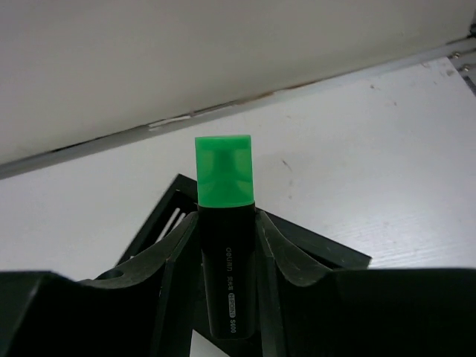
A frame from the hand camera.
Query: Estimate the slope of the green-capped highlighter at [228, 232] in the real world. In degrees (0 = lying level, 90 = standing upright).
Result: 38°
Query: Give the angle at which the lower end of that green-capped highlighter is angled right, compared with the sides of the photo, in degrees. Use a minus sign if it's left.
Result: 3
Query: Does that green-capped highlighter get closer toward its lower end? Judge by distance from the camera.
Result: no
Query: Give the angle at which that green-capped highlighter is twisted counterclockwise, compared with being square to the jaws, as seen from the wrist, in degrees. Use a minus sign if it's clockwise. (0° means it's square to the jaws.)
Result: 2
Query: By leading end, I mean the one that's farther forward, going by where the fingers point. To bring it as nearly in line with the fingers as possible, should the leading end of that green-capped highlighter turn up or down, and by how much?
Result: turn it down by 48°
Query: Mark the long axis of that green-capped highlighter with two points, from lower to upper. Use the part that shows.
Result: [233, 339] and [223, 136]
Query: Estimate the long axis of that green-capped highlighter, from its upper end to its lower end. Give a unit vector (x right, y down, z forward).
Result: (0.04, 0.99, 0.14)
